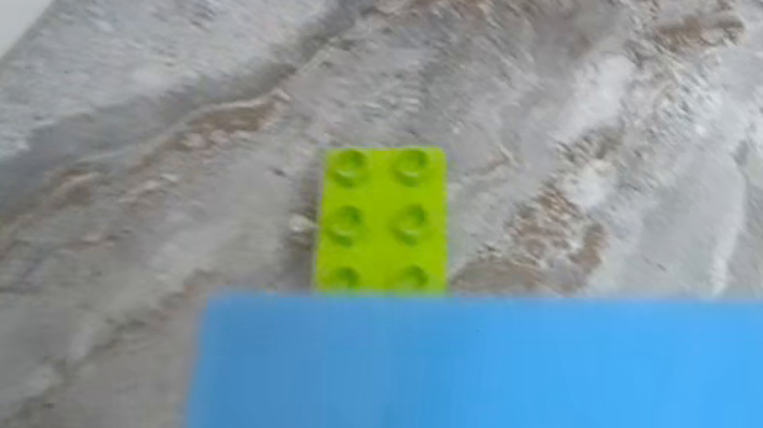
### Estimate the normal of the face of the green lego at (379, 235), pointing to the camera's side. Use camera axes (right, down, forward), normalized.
x=-0.07, y=-0.56, z=-0.82

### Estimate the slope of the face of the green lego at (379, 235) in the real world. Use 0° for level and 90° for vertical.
1 degree

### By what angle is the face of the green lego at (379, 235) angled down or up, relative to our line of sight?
Up by 33 degrees

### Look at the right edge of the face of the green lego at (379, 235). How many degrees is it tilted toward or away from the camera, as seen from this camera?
Toward by 5 degrees

